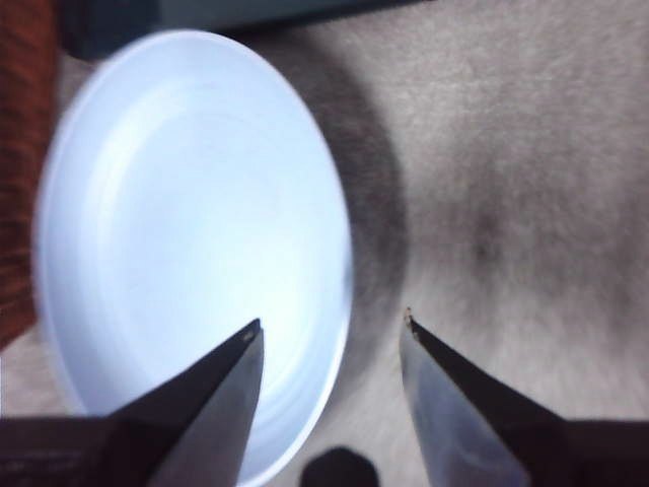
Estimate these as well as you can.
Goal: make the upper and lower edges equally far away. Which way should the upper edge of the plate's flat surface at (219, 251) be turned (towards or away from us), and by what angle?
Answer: Turn it 3° away from us.
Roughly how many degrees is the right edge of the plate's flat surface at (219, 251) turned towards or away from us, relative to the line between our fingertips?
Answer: 32° towards us.
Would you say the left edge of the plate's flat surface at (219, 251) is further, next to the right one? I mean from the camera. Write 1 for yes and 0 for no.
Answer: 1
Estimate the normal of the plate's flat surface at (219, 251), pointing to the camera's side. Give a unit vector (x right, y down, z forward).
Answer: x=-0.53, y=0.03, z=-0.85
